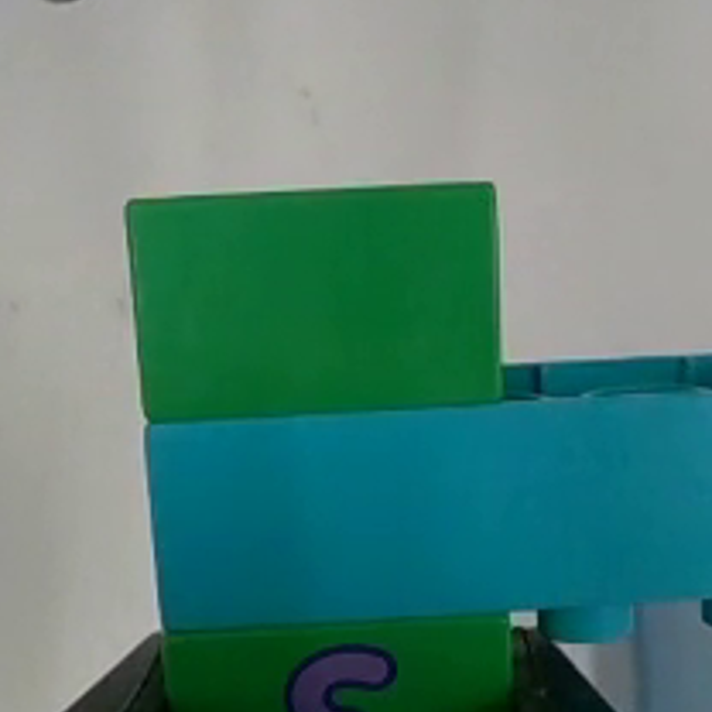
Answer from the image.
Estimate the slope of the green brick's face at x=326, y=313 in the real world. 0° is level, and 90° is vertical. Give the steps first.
Normal (right, down, forward): x=0.04, y=0.08, z=-1.00
Up: x=0.22, y=-0.39, z=-0.89
Result: 30 degrees
